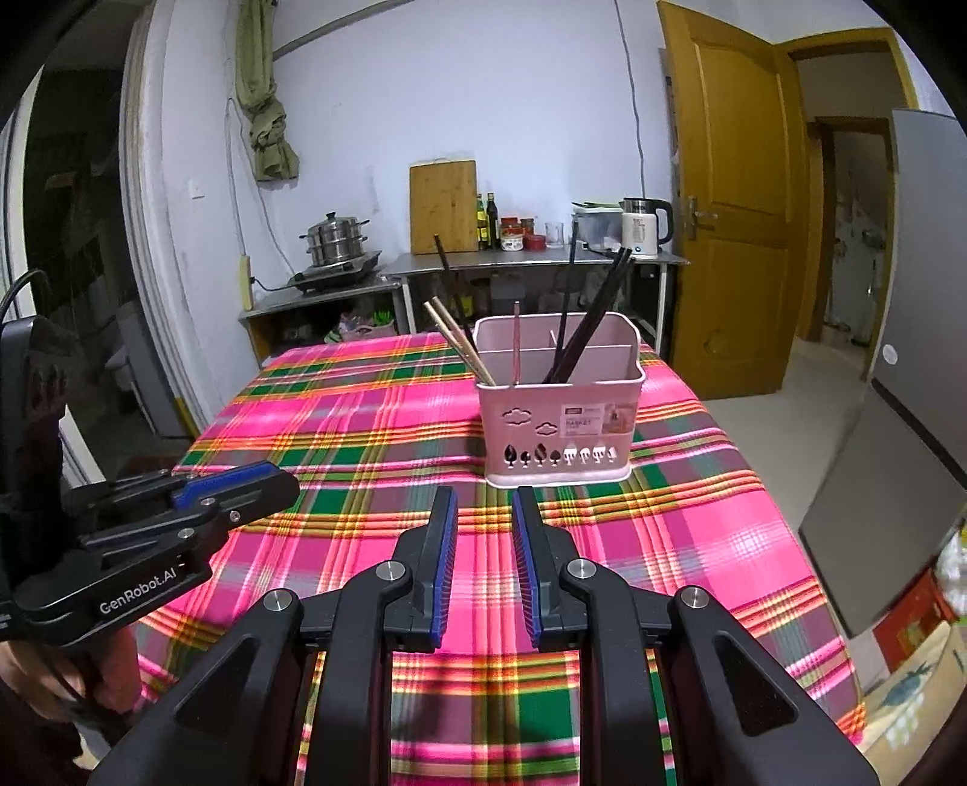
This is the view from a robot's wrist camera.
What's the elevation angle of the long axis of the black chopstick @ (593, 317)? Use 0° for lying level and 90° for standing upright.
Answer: 64 degrees.
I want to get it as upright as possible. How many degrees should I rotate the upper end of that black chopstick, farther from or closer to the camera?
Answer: Turn it 3 degrees farther from the camera.
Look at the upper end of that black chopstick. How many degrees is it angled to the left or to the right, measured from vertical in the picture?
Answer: 29 degrees right.
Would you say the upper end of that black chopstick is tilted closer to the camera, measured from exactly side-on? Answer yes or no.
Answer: Yes.
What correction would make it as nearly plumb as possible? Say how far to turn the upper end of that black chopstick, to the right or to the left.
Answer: Turn it 26 degrees left.
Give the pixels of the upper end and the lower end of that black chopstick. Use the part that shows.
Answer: (630, 249) and (554, 385)
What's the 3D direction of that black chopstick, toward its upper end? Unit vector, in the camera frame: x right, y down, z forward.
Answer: [0.32, -0.72, -0.61]
